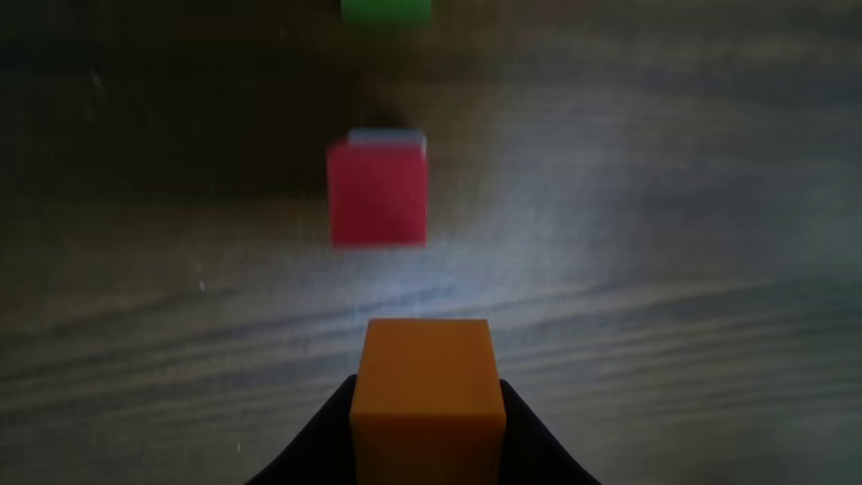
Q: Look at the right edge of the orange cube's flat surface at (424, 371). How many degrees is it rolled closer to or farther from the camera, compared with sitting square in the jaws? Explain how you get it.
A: Normal (right, down, forward): x=0.03, y=-0.87, z=-0.50
Line between the fingertips: x=1.00, y=0.01, z=-0.04
Result: farther by 2 deg
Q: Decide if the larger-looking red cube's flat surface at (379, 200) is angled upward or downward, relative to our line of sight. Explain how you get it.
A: Normal (right, down, forward): x=0.04, y=0.35, z=-0.94
Result: down
